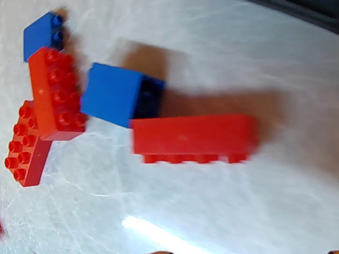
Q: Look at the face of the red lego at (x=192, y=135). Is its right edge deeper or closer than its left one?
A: Closer.
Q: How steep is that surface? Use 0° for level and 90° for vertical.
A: 0°.
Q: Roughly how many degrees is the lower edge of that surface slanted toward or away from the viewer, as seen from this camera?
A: 0°.
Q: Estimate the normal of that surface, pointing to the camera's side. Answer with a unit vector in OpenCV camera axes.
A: (-0.43, -0.02, -0.90)
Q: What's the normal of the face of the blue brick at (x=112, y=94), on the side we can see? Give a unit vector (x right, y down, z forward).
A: (-0.43, -0.04, -0.90)
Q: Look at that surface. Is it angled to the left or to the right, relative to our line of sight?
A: Left.
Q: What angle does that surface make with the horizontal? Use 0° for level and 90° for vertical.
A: 1°.
